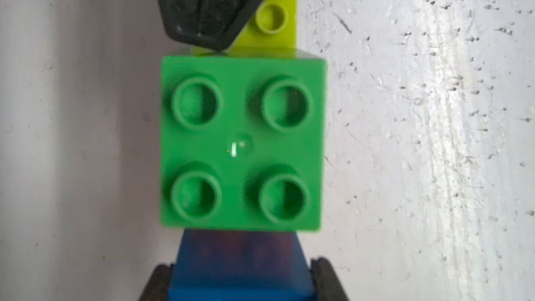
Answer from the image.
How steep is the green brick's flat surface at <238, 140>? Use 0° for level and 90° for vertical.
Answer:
7 degrees.
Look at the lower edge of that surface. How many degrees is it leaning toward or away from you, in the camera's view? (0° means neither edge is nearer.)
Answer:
14 degrees away.
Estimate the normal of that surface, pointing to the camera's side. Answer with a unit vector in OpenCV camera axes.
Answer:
x=0.03, y=0.26, z=-0.97
